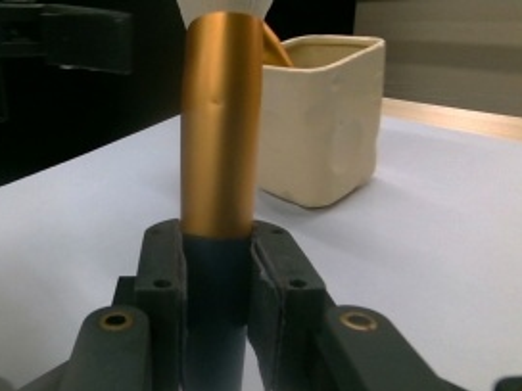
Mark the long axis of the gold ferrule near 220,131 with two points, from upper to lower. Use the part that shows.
224,12 and 217,238
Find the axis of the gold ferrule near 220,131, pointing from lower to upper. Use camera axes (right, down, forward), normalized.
[0.05, -0.99, -0.12]
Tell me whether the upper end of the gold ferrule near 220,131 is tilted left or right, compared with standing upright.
right
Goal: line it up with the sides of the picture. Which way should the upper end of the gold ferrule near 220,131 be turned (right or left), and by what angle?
turn it left by 2 degrees
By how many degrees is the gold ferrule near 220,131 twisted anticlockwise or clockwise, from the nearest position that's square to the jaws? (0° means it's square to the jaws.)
clockwise by 1 degree
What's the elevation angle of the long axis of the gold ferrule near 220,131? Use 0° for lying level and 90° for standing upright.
65 degrees
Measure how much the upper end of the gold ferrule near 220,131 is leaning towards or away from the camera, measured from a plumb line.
away by 23 degrees
